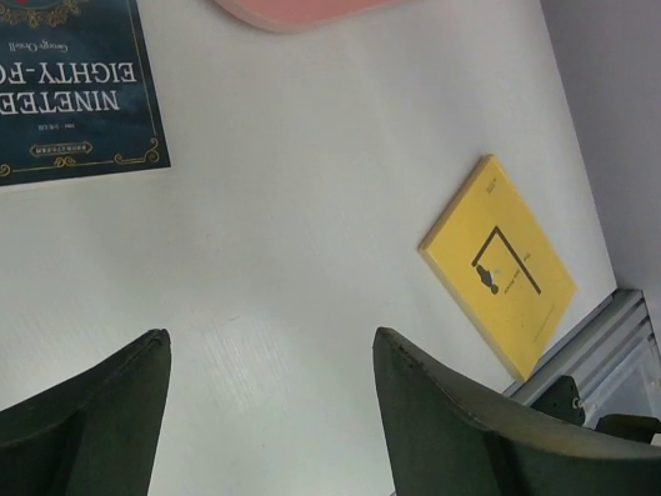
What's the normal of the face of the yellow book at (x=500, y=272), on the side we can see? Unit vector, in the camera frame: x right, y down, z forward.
(0.57, -0.05, -0.82)
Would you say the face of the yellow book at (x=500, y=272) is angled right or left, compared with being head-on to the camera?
right
